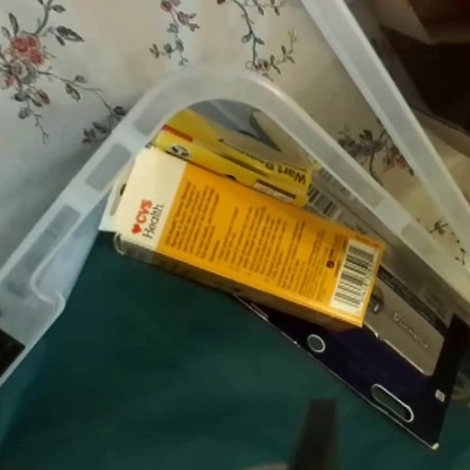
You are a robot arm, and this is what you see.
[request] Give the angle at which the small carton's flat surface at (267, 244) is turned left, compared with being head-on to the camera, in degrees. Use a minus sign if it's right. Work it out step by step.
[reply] Normal (right, down, forward): [0.16, -0.19, -0.97]
Result: -12
